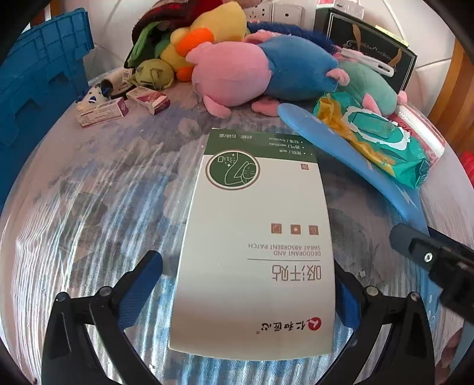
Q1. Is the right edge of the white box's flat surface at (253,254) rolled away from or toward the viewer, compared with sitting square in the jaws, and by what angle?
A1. Toward the viewer by 1°.

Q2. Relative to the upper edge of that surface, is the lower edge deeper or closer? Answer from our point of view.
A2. Closer.

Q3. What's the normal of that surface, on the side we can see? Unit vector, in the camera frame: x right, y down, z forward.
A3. [0.00, -0.58, -0.82]

